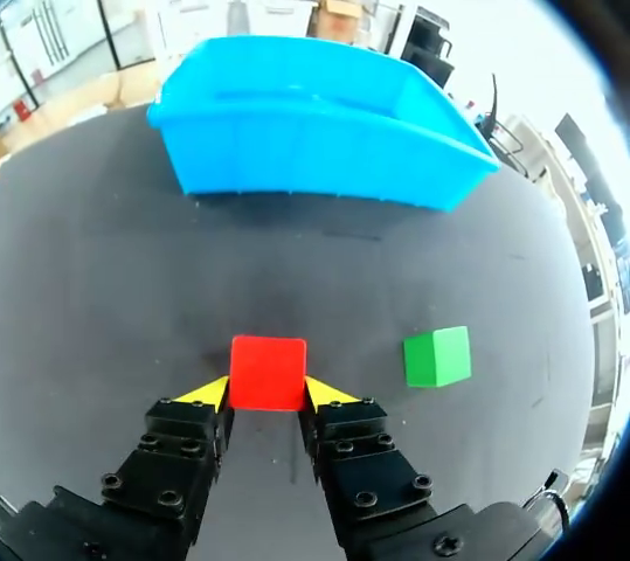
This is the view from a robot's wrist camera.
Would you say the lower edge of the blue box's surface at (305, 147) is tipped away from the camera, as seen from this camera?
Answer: yes
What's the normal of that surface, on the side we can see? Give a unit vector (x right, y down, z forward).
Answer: x=0.06, y=0.95, z=-0.29
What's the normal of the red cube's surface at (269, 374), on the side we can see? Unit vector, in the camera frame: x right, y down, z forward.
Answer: x=0.18, y=-0.19, z=-0.96
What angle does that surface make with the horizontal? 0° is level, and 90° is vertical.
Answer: 9 deg
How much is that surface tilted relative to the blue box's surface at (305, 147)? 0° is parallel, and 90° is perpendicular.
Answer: 84 deg
